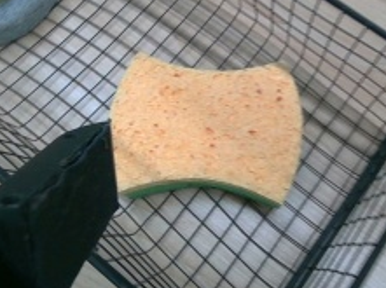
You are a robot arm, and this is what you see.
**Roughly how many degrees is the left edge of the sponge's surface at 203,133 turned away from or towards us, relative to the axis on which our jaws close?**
Towards by 2 degrees.

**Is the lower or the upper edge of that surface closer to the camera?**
Lower.

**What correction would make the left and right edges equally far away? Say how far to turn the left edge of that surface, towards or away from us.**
Turn it towards us by 3 degrees.

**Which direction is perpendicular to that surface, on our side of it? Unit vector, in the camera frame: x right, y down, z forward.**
[-0.08, -0.28, -0.96]

